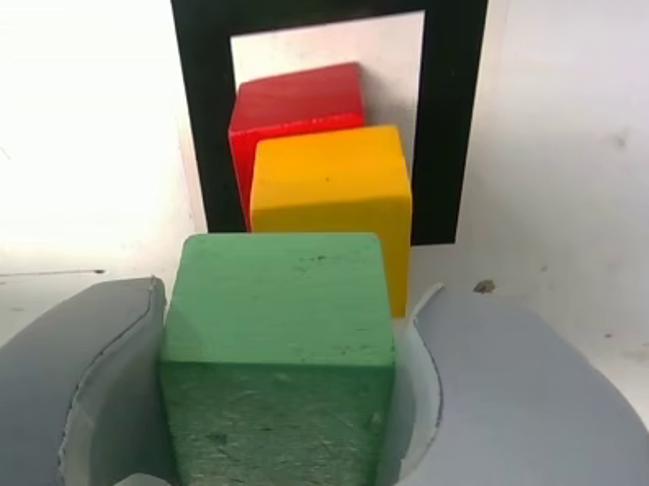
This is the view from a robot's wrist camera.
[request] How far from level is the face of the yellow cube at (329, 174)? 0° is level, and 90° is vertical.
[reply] 87 degrees
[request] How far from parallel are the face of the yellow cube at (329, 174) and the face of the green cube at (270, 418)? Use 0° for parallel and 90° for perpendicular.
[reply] 82 degrees
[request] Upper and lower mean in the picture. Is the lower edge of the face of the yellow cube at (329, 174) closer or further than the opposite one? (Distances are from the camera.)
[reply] closer
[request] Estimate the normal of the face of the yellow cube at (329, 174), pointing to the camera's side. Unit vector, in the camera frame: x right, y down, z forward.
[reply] (-0.07, -0.79, -0.60)
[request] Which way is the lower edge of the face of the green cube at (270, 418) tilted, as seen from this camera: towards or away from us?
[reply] away
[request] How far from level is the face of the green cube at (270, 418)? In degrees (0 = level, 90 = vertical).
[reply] 4 degrees
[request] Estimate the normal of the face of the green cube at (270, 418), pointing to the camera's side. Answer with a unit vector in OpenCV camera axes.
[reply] (0.02, 0.49, -0.87)
